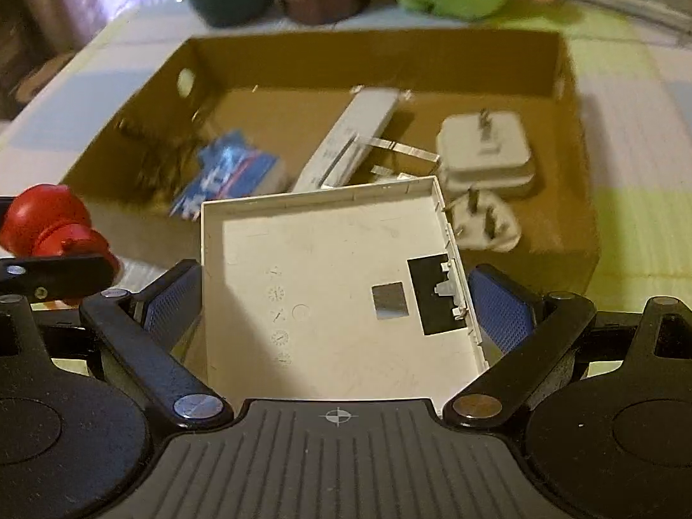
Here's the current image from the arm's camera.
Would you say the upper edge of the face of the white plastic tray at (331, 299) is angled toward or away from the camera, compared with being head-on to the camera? Away from the camera
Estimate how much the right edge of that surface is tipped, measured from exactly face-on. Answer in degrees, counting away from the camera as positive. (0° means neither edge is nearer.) 1
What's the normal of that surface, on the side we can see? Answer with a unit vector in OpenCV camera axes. x=0.04, y=-0.38, z=-0.92
